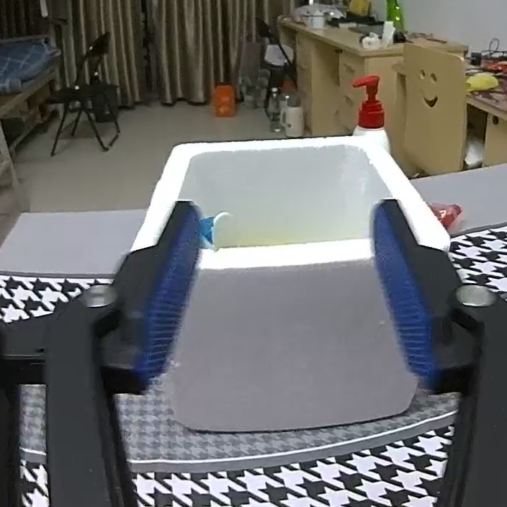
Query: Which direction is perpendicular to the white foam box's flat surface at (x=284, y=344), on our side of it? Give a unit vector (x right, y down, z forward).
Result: x=0.01, y=0.57, z=-0.82
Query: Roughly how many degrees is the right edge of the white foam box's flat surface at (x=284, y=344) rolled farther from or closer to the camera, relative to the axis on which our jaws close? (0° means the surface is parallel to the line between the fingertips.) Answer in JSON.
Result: {"direction": "farther", "degrees": 3}
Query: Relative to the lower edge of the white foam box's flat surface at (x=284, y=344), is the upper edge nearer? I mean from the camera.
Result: yes
